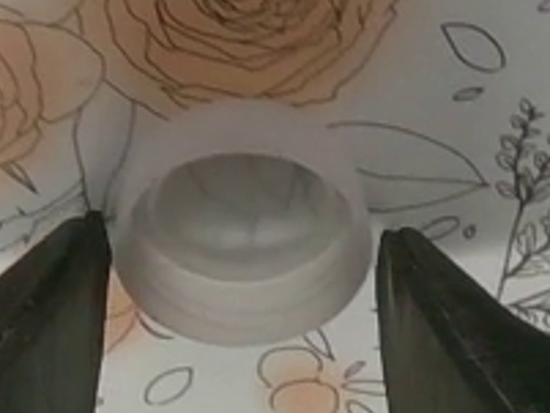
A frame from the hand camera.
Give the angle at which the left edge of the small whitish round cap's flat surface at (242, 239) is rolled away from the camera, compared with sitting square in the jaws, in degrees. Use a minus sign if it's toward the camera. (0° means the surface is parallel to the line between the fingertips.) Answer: -2
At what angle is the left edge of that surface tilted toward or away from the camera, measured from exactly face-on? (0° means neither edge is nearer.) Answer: 1° toward the camera
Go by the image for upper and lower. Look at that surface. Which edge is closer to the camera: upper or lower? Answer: the upper edge
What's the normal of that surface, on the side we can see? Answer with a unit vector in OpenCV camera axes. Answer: [0.05, 0.28, -0.96]
